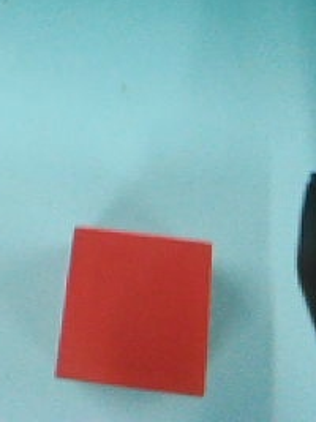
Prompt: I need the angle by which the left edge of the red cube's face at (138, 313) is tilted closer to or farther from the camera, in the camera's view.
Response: 3° closer to the camera

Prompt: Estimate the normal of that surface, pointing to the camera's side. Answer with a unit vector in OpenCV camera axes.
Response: [0.08, -0.23, -0.97]

